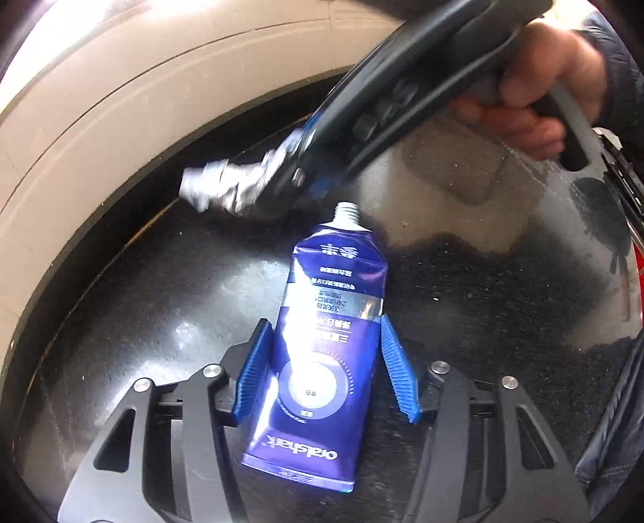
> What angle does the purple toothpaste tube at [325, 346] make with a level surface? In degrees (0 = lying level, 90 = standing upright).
4°
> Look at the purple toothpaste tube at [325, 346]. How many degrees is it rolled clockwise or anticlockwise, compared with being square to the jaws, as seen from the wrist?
13° clockwise
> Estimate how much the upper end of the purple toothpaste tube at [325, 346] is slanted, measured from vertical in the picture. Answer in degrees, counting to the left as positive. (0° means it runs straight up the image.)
-10
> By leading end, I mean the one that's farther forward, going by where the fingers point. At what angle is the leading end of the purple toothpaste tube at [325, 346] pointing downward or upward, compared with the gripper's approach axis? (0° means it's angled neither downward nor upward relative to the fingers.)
49° upward
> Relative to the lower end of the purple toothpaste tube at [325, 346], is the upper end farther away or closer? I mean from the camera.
Farther away
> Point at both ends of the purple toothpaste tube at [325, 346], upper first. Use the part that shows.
[348, 202] and [298, 485]
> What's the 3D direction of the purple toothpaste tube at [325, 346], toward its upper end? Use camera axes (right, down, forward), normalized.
[0.17, -0.89, 0.43]
